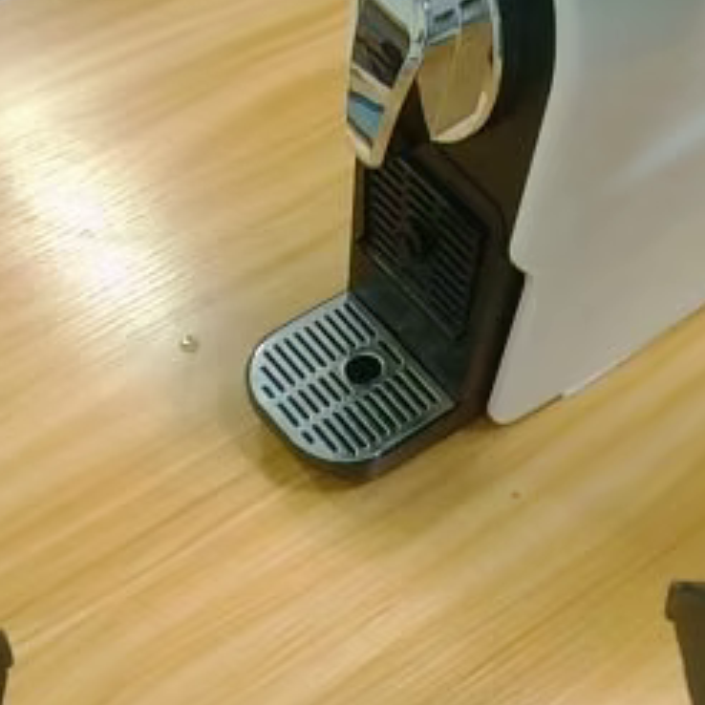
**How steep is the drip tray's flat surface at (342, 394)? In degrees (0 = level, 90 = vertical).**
1 deg

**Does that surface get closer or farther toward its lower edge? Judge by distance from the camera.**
closer

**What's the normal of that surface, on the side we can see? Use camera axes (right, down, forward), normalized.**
x=0.07, y=-0.65, z=-0.76

